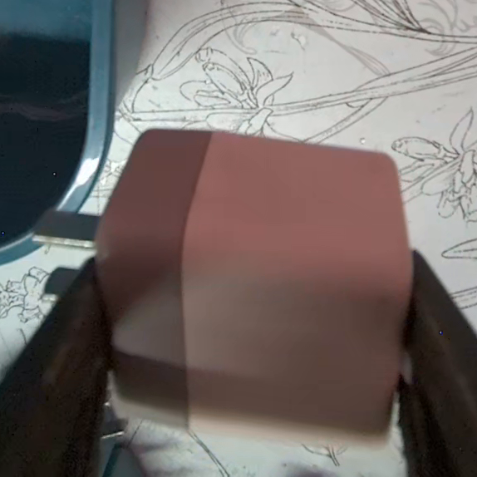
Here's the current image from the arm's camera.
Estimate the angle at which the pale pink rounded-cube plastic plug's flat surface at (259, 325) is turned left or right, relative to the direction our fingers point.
Left by 6 deg.
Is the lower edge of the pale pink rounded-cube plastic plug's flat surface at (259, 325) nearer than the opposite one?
No.
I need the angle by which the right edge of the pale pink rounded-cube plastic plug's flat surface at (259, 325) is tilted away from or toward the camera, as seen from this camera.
Toward by 8 deg.
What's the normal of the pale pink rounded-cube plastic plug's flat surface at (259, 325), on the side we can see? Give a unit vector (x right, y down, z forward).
(-0.13, 0.62, -0.78)
